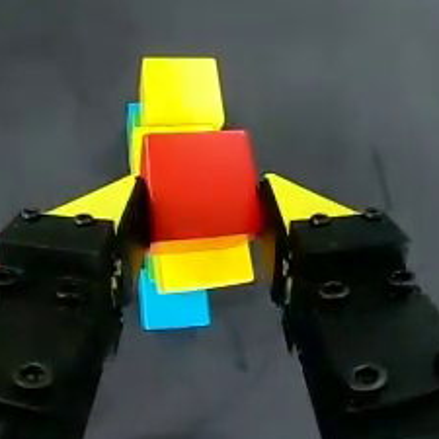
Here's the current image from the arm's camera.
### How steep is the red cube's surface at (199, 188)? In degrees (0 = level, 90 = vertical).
7°

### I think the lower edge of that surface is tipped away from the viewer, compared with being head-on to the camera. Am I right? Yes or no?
no

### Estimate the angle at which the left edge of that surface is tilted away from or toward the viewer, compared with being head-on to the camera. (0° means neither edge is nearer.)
4° toward the viewer

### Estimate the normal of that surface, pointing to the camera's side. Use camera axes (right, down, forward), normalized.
(0.11, -0.13, -0.98)

